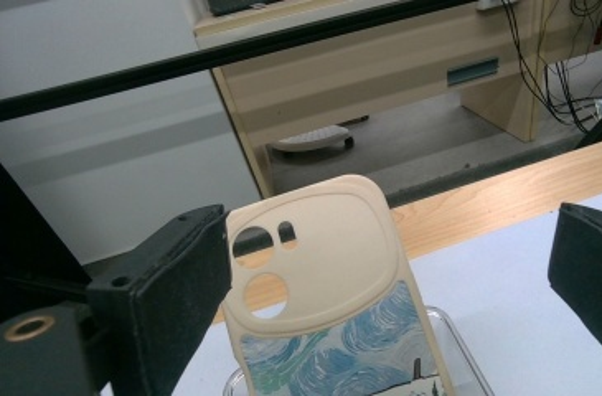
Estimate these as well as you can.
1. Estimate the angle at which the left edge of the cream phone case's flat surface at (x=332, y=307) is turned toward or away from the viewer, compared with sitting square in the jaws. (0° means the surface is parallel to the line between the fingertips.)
toward the viewer by 1°
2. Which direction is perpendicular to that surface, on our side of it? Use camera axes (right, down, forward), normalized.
(-0.12, -0.25, -0.96)
